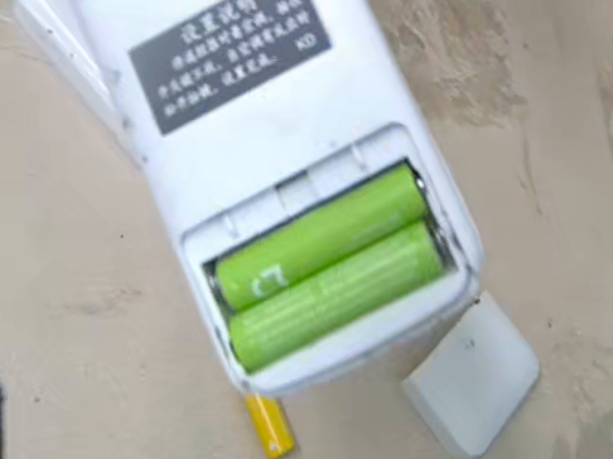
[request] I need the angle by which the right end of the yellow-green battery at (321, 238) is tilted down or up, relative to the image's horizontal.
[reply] up by 29 deg
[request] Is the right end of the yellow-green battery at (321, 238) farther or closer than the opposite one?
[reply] closer
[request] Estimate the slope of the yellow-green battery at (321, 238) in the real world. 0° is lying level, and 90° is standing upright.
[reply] 44 deg
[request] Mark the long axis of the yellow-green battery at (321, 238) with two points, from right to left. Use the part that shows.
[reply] (418, 184) and (221, 293)
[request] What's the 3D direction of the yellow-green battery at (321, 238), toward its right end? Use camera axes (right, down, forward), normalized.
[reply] x=0.87, y=-0.43, z=-0.22
